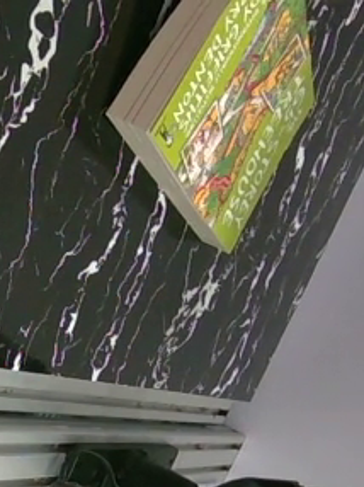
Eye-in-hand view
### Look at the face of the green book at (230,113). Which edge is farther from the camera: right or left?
Right

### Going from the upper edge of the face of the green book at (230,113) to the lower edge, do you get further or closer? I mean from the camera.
Further

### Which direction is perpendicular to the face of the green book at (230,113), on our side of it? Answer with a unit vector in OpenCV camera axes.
(0.85, 0.37, -0.38)

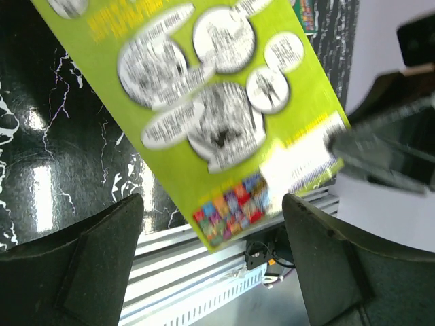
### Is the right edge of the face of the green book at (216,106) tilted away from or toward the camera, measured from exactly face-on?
Away

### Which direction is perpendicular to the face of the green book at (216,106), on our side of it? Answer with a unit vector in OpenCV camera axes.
(0.24, 0.12, -0.96)

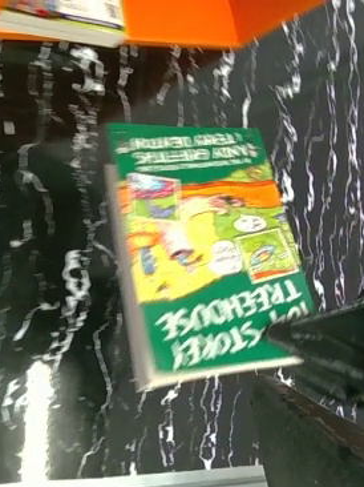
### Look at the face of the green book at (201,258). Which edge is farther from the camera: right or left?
Right

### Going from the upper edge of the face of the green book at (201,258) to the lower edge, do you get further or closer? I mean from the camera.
Closer

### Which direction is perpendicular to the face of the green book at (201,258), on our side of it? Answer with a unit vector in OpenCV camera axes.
(0.29, -0.48, -0.83)

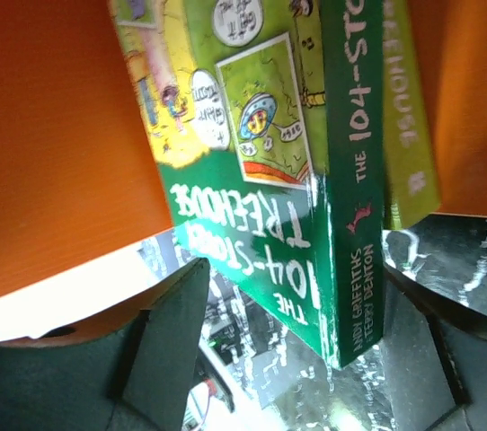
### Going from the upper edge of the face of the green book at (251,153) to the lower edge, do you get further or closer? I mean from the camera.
Further

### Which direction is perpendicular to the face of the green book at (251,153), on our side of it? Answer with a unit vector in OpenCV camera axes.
(-0.83, 0.33, -0.45)

